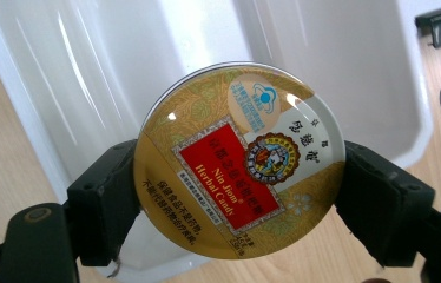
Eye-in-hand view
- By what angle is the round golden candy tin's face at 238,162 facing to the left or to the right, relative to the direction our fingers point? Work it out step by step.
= Normal (right, down, forward): x=0.06, y=0.28, z=-0.96
Fingers: x=-0.03, y=-0.31, z=0.95
Result: 2 deg right
